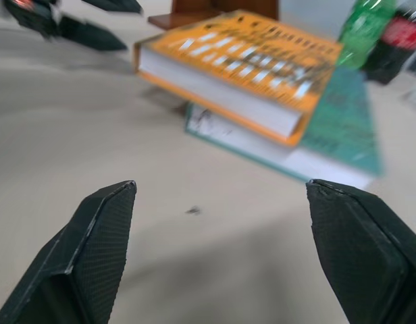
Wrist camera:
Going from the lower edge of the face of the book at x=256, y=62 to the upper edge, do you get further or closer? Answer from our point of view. further
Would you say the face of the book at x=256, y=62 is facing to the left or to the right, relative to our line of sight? to the right
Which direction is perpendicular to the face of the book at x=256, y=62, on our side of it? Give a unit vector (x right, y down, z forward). [0.20, -0.72, -0.66]
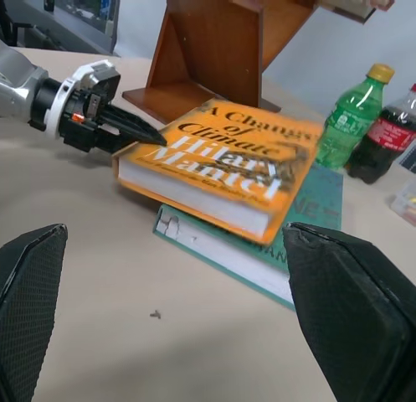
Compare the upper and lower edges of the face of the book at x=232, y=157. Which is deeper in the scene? the upper edge
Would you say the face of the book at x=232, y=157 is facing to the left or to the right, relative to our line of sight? to the right
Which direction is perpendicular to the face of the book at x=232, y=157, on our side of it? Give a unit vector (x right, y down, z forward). [0.16, -0.81, -0.56]
